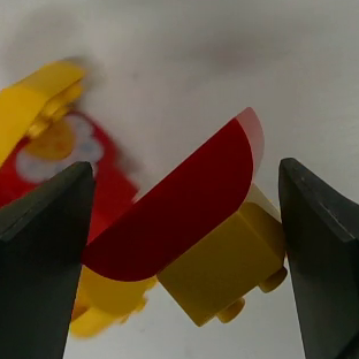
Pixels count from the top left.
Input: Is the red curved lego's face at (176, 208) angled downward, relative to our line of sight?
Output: Yes.
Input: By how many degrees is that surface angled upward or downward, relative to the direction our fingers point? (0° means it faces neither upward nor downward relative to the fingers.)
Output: Up by 44 degrees.
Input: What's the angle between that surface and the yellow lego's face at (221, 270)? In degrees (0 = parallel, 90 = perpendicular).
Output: 3 degrees.
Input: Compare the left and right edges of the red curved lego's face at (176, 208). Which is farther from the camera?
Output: Left.
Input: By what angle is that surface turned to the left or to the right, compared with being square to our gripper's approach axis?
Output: Left by 11 degrees.
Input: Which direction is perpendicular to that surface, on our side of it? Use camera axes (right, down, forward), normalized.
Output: [-0.19, 0.26, -0.95]
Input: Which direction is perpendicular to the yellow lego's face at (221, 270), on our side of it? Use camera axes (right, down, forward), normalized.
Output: [-0.16, 0.29, -0.94]
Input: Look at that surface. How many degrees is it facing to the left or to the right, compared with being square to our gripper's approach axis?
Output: Left by 8 degrees.
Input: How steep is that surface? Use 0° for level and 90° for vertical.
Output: 20 degrees.
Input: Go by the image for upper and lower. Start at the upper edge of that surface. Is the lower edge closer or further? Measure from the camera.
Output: Further.
